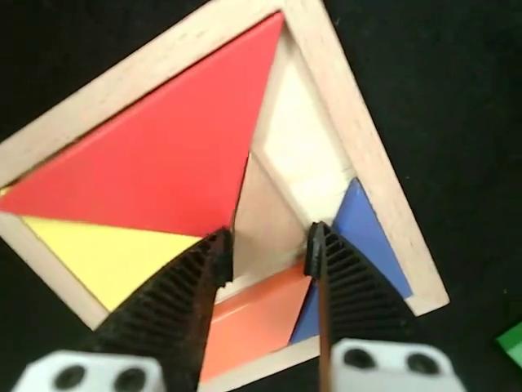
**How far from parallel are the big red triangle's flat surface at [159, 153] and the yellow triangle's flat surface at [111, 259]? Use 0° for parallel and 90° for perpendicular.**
4°

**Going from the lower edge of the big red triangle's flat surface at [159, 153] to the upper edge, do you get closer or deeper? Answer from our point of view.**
closer

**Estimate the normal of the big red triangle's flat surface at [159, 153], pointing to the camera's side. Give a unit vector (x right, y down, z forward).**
(0.08, 0.48, -0.87)

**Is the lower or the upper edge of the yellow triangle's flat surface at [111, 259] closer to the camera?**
the upper edge

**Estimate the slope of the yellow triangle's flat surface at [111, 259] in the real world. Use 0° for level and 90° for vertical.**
1°

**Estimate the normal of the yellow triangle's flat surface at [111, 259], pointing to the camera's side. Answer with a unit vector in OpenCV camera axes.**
(0.03, 0.44, -0.90)

